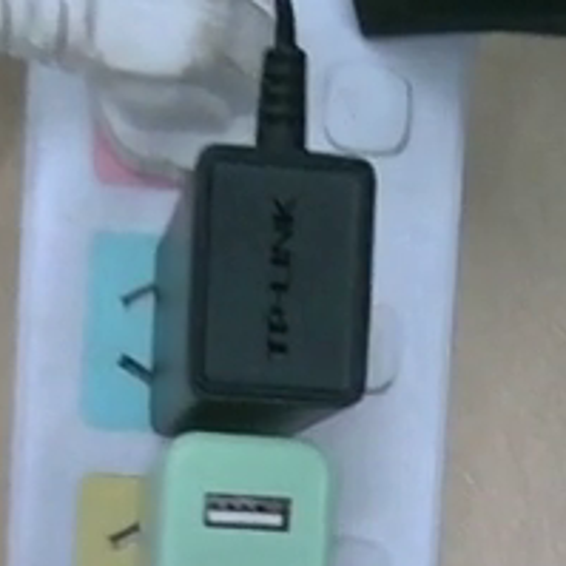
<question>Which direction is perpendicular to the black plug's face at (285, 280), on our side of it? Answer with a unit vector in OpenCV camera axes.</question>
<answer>(0.15, -0.22, -0.96)</answer>
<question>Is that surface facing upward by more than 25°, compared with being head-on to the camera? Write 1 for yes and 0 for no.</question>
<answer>0</answer>
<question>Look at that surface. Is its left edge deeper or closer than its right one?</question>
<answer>Closer.</answer>
